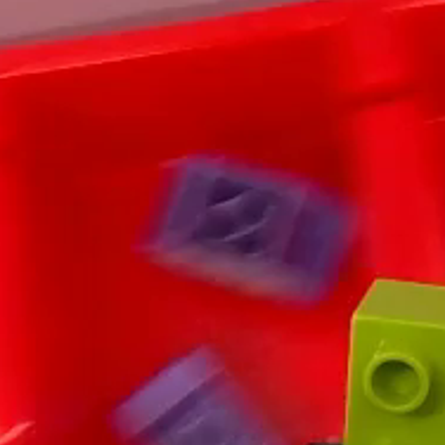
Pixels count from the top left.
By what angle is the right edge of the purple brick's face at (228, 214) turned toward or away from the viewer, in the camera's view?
18 degrees toward
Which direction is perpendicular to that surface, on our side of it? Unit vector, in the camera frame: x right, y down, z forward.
[-0.32, -0.12, -0.94]
